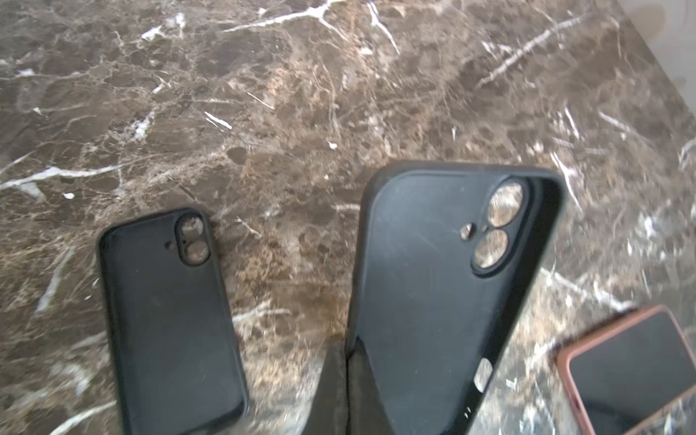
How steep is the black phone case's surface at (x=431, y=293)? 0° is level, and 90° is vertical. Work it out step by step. Normal (right, down, forward): [0.26, 0.37, -0.89]
Up: [0.20, -0.24, -0.95]
Result: 36 deg.
